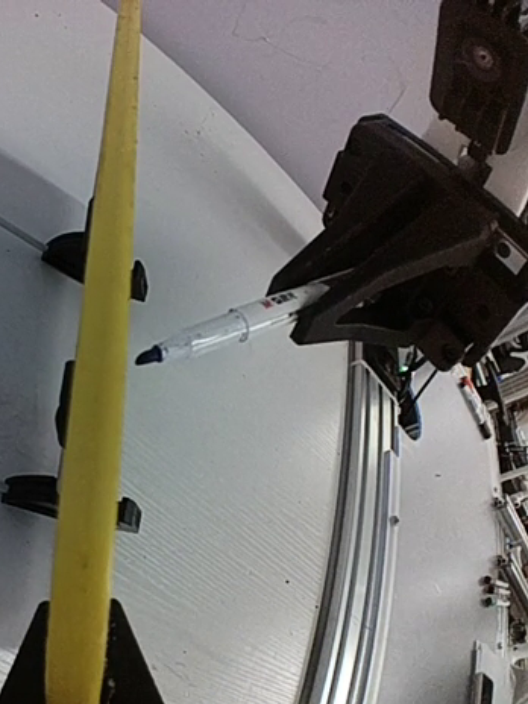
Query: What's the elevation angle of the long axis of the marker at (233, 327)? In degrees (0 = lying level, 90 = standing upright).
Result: 17 deg.
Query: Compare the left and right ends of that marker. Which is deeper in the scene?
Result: Right.
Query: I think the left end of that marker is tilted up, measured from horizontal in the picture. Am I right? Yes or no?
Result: No.
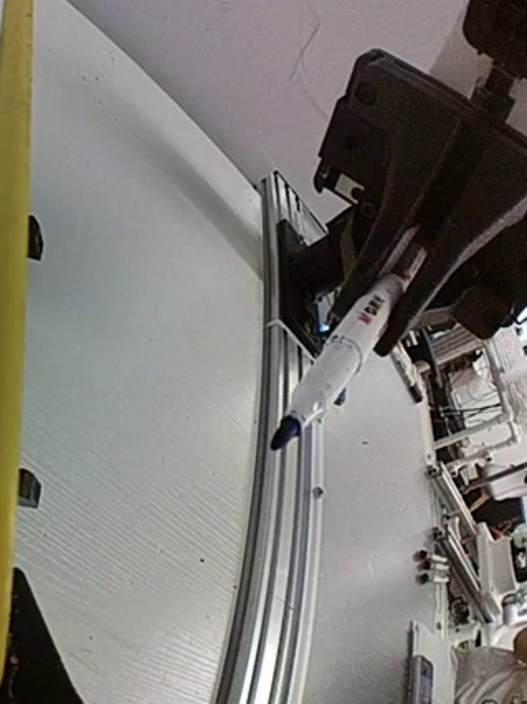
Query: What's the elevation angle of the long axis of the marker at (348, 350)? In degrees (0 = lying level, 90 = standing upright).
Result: 15 deg.
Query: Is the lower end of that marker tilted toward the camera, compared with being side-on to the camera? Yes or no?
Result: Yes.
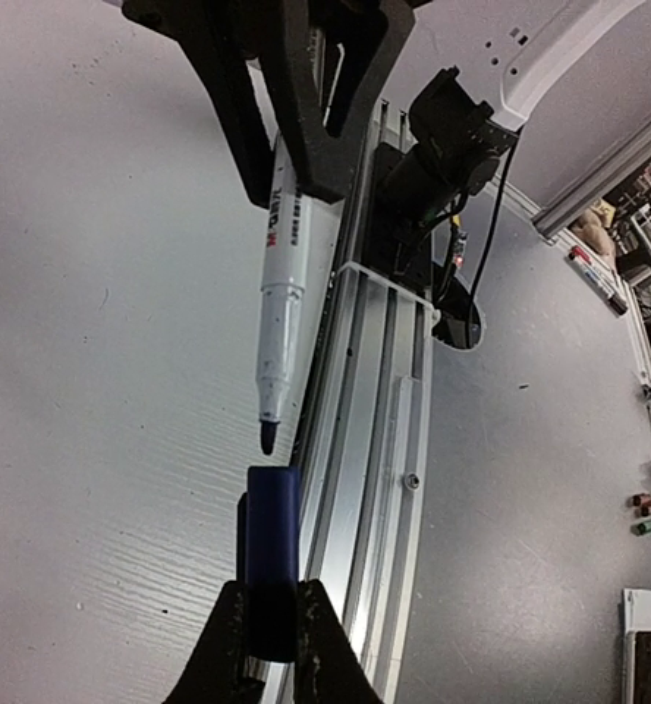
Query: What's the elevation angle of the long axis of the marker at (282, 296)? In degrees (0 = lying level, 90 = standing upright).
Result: 20 deg.
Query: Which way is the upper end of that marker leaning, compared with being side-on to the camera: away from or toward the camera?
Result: Away.
